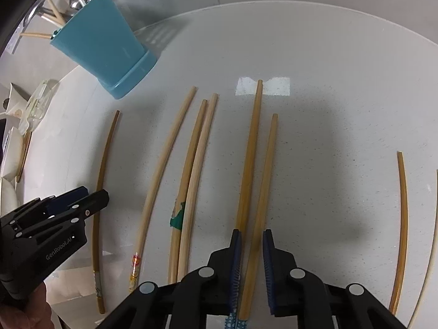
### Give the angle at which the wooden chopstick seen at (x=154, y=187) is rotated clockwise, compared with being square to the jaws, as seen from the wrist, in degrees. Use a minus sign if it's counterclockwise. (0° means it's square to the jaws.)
17

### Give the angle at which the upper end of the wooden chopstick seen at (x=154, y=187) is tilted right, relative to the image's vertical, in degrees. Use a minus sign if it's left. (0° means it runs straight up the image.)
17

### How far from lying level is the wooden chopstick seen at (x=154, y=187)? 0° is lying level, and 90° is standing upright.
0°

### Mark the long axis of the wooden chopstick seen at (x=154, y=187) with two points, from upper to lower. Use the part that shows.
(x=195, y=86) and (x=132, y=292)

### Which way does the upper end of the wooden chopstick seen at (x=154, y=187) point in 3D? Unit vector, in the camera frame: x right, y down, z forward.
(0.30, -0.93, 0.21)

